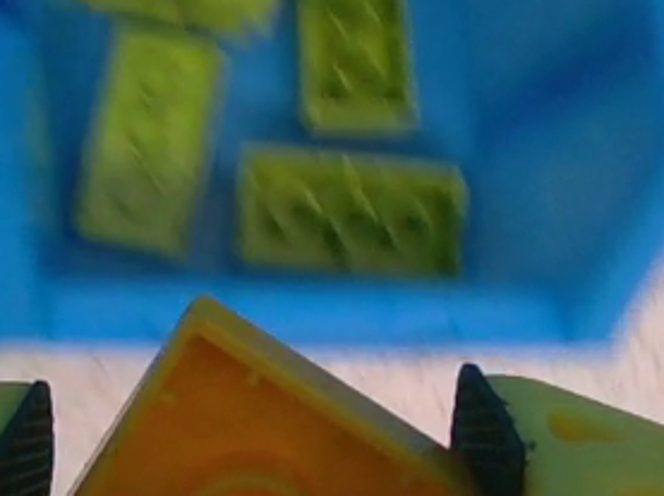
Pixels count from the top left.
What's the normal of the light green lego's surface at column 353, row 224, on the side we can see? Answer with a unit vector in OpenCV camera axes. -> x=0.14, y=-0.03, z=-0.99
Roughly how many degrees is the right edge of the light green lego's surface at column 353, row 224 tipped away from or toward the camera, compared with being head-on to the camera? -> 9 degrees away.
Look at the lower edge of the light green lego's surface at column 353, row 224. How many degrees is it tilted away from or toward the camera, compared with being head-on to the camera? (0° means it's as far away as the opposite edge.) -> 3 degrees toward.
